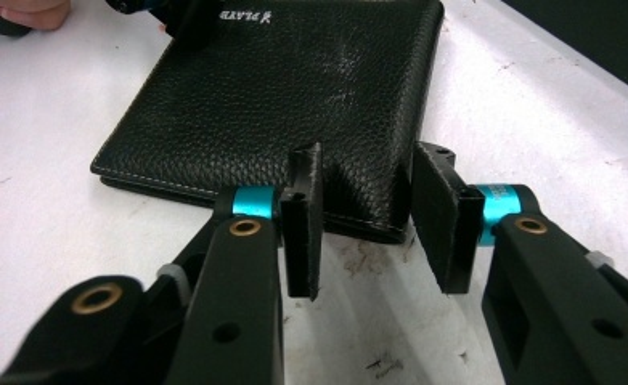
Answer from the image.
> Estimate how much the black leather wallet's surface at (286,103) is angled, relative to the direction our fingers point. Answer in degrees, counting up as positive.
44
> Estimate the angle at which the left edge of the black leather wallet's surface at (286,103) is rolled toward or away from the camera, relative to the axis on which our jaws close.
7° away from the camera
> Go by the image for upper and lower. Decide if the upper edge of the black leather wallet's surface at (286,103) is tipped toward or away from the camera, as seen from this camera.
away from the camera
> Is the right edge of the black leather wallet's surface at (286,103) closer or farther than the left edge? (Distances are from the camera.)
closer
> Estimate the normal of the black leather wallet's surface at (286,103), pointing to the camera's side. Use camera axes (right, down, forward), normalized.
[-0.18, -0.43, -0.88]
